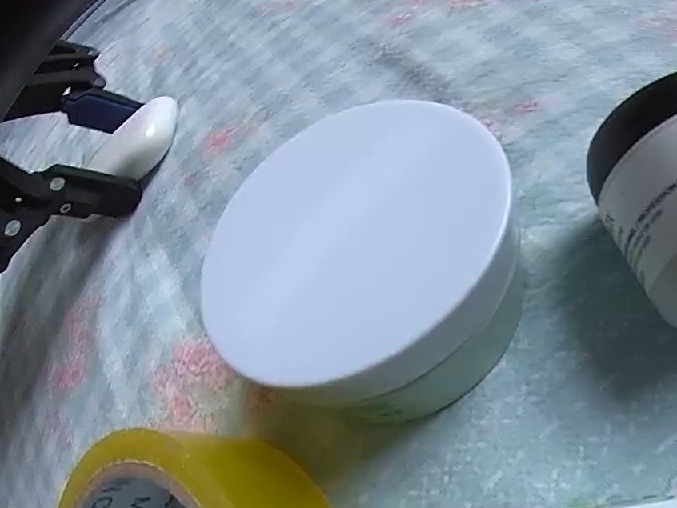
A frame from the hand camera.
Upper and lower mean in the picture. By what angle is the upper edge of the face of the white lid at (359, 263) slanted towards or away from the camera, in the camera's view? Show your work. Normal (right, down, forward): [-0.42, -0.44, -0.79]
Result: 28° away from the camera
